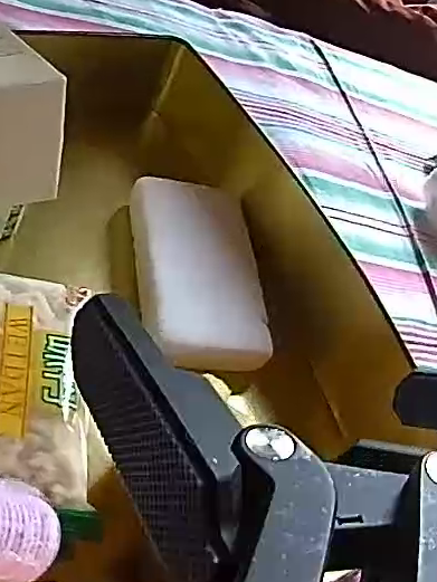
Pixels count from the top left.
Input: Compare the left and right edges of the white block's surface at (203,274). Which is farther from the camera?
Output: Right.
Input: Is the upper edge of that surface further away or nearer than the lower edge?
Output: Further away.
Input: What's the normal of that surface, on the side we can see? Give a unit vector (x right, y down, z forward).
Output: x=0.46, y=-0.59, z=-0.67
